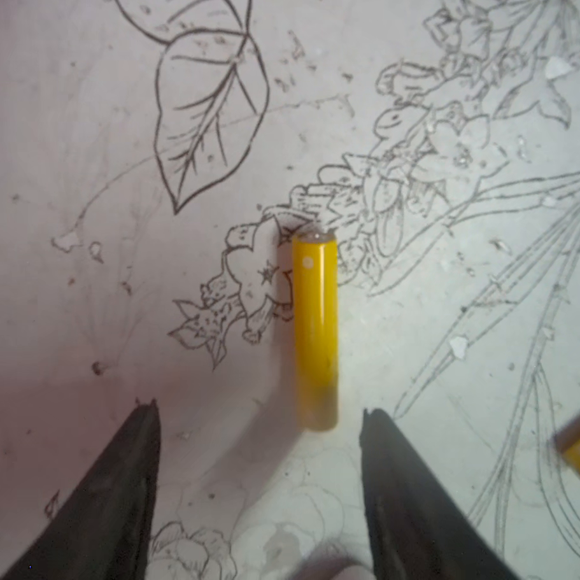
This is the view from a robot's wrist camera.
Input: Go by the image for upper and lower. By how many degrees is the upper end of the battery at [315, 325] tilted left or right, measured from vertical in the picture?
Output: Left by 1 deg.
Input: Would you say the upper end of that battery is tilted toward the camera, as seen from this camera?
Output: Yes.
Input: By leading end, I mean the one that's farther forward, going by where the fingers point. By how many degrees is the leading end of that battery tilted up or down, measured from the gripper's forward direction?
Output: Up by 74 deg.
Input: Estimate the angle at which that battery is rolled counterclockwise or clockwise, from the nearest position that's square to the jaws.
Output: Counterclockwise by 3 deg.
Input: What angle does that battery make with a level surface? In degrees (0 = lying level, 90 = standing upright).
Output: 3 deg.
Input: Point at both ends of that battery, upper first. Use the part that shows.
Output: [313, 231] and [317, 430]
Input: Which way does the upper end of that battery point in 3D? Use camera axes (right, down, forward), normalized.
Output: (-0.03, -0.92, -0.39)
